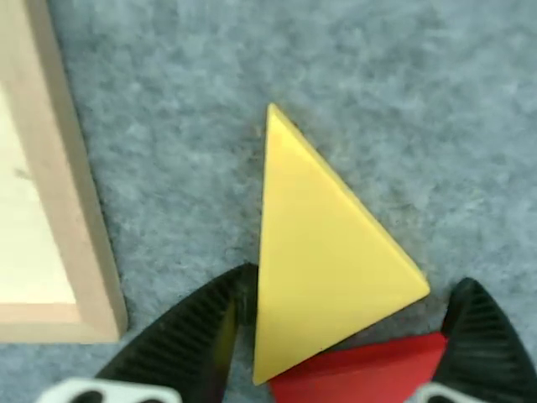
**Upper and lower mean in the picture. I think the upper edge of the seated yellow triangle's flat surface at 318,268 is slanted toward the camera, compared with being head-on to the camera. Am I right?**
yes

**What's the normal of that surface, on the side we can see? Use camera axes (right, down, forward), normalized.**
[-0.05, 0.46, -0.89]

